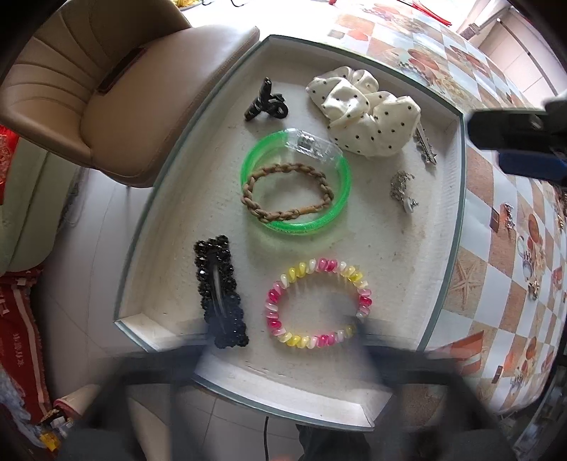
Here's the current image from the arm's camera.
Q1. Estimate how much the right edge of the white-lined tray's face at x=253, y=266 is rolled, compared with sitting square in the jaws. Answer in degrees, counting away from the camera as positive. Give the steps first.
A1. Normal (right, down, forward): x=-0.02, y=-0.14, z=-0.99
Line between the fingertips: x=1.00, y=0.01, z=0.00
Result: -1

